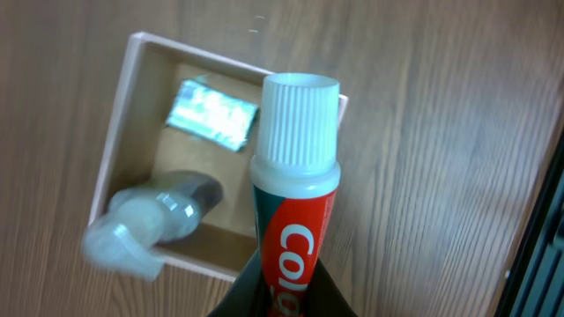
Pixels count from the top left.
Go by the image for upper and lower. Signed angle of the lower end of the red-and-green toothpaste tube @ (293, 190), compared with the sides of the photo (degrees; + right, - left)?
-6
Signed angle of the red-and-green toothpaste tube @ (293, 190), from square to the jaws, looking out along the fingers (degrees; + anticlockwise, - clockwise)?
-4
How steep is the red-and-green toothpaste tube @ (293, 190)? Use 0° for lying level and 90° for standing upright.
6 deg
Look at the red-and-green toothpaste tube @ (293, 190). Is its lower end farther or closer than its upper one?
farther
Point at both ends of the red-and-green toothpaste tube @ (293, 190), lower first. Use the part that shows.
(281, 316) and (305, 73)
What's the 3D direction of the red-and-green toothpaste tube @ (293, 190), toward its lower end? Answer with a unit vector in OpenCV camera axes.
(-0.08, 0.97, 0.23)
